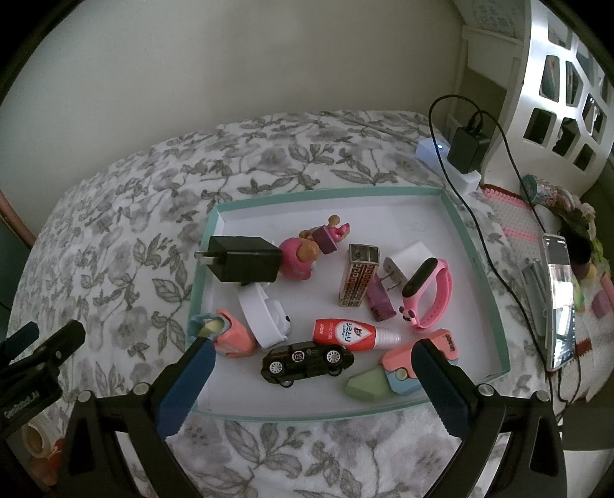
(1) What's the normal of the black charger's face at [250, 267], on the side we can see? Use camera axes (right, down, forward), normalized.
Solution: [0.55, 0.39, -0.74]
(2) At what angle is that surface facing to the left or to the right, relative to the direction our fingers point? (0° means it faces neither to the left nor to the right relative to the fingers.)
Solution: 36° to the right.
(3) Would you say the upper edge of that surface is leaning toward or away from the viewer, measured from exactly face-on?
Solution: Toward the viewer.
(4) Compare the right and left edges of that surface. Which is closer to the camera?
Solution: The left edge.
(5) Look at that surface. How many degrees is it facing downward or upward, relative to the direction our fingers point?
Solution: 18° downward.
